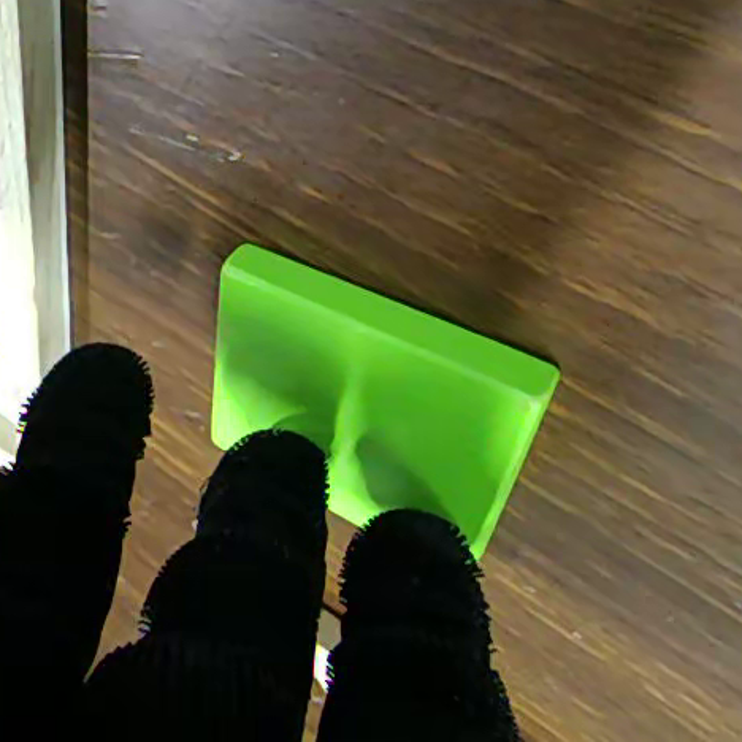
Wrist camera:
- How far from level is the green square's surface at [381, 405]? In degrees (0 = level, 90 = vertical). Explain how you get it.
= Normal (right, down, forward): (-0.42, 0.62, -0.66)
Up: (-0.43, 0.63, -0.65)
Result: 1°
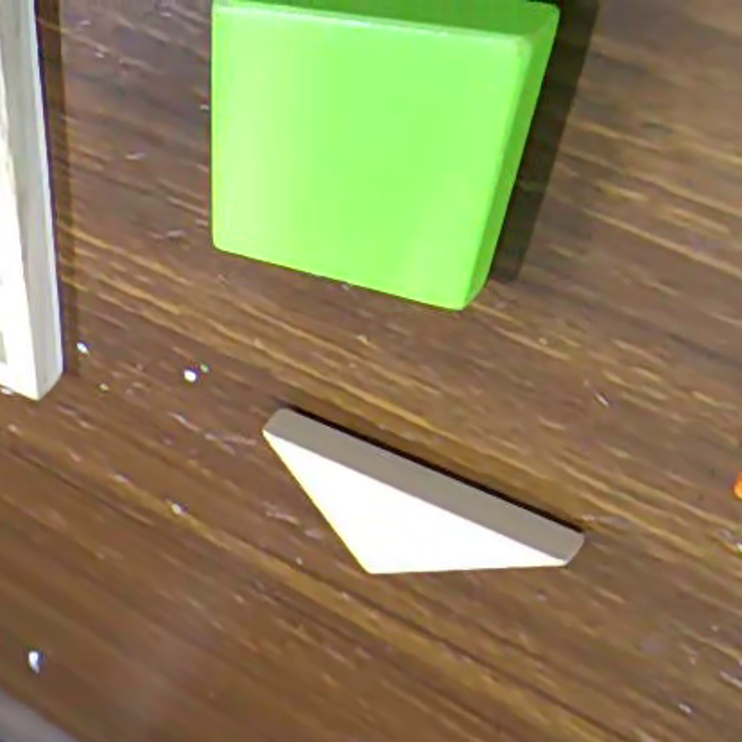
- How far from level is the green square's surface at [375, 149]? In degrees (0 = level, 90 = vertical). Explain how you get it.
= Normal (right, down, forward): (-0.45, 0.62, -0.64)
Up: (-0.45, 0.62, -0.64)
Result: 0°
